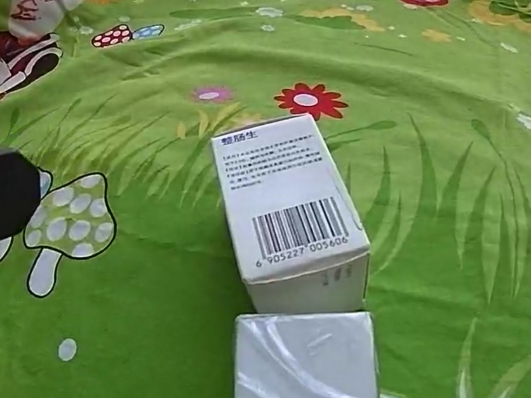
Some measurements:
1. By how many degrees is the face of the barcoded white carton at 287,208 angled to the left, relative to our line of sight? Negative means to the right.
8
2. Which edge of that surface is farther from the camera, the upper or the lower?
upper
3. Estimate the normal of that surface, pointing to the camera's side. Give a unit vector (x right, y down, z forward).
[-0.15, -0.64, -0.75]
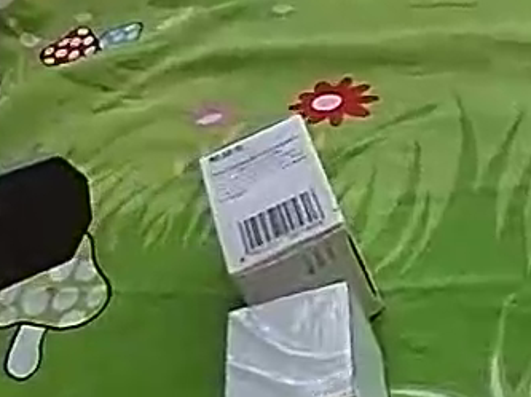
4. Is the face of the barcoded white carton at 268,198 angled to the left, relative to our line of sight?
yep
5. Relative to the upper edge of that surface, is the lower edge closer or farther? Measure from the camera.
closer
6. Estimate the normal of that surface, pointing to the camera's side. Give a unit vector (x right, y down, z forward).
[-0.37, -0.72, -0.59]
